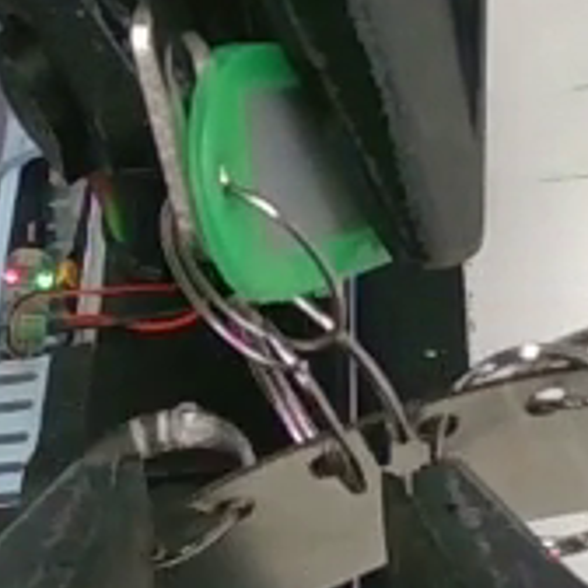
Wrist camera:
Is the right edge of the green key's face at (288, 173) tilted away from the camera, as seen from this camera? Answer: yes
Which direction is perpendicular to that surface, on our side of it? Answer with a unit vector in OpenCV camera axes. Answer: (0.83, 0.02, -0.56)
